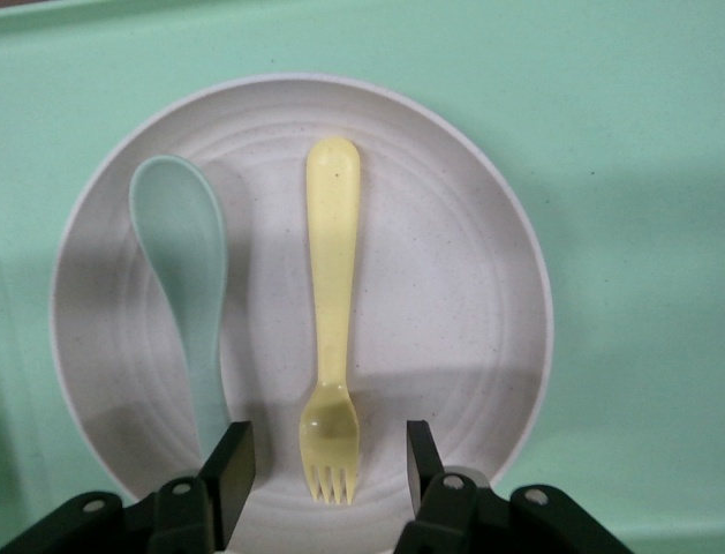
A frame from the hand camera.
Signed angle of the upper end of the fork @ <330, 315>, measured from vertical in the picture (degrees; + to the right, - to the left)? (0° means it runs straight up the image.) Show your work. Ends: upper <335, 137>; lower <325, 504>
Result: 2
